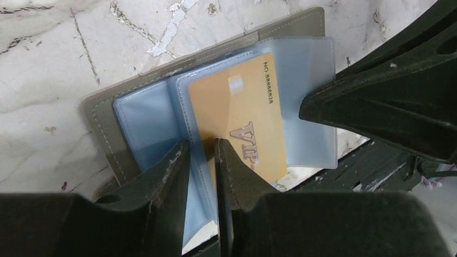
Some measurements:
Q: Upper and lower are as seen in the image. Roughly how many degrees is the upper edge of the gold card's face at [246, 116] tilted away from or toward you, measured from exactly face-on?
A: 22 degrees toward me
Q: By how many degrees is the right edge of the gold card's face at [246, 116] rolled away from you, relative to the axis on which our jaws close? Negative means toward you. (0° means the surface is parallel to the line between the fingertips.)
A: 28
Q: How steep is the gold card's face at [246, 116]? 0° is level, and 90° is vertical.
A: 6 degrees
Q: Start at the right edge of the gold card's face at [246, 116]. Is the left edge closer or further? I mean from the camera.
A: Closer
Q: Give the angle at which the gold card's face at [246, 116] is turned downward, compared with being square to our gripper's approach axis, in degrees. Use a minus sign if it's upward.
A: -31
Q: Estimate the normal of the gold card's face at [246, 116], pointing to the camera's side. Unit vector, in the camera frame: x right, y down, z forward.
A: x=0.51, y=0.34, z=-0.79
